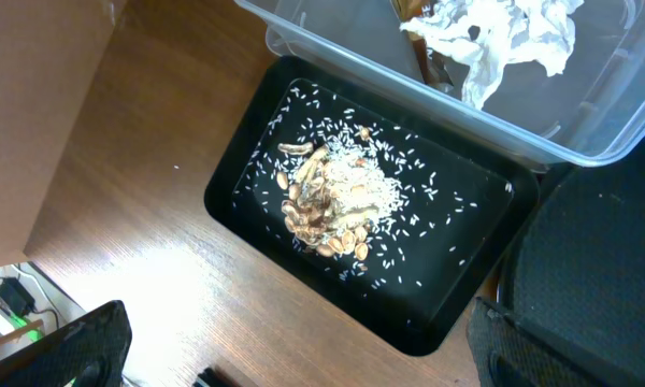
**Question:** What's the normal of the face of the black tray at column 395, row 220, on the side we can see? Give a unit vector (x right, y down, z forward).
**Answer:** (-0.27, -0.03, -0.96)

